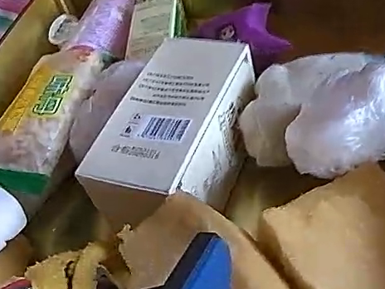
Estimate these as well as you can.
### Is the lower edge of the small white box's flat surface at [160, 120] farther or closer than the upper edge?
Closer.

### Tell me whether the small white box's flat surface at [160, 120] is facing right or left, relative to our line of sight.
Left.

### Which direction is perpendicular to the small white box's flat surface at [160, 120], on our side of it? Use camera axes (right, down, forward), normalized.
(-0.27, -0.66, -0.70)

